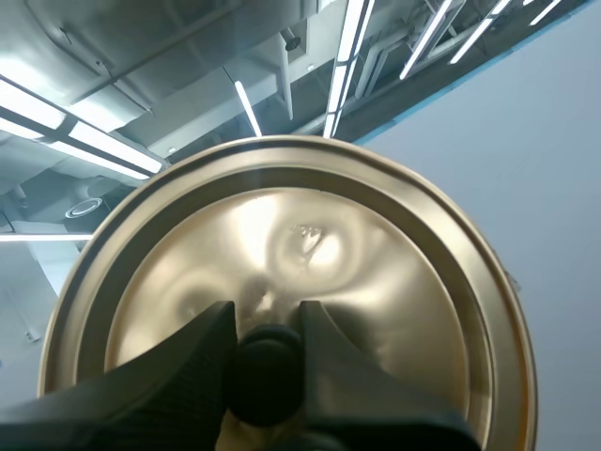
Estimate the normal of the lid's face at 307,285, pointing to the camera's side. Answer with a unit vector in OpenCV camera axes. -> x=-0.07, y=-0.18, z=-0.98
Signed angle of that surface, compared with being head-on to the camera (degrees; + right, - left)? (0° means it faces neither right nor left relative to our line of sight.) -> -3
